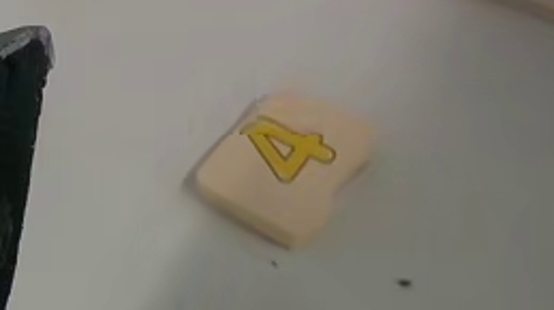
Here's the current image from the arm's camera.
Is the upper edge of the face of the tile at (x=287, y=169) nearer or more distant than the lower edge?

More distant

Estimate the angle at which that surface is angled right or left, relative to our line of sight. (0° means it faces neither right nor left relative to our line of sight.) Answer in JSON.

{"direction": "right", "degrees": 7}

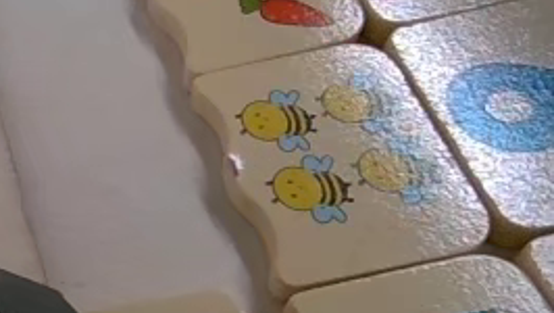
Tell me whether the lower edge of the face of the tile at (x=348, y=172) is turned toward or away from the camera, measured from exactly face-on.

Toward

